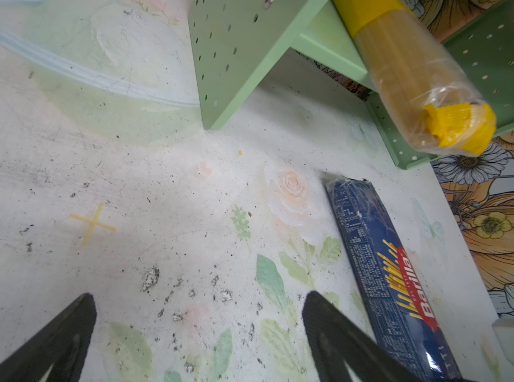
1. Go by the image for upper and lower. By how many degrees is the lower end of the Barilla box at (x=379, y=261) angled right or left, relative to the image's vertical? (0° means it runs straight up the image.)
22° right.
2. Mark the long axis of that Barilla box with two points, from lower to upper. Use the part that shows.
(x=426, y=381) and (x=345, y=176)
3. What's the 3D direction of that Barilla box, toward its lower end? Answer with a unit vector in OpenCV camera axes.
[0.25, 0.94, -0.23]
